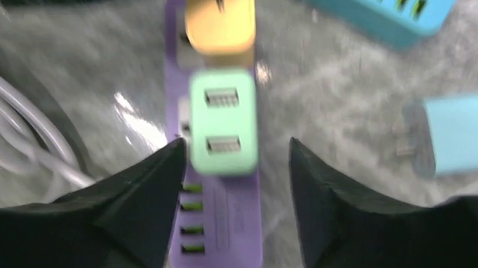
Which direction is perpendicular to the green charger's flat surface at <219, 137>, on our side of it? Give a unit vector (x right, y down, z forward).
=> [-0.12, 0.02, -0.99]
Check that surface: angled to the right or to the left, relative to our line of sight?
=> Left.
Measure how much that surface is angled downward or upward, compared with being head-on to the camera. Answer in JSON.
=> {"direction": "down", "degrees": 1}
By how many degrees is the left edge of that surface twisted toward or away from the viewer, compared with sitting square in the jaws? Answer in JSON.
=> {"direction": "away", "degrees": 5}
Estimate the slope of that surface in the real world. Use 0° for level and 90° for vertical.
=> 3 deg.
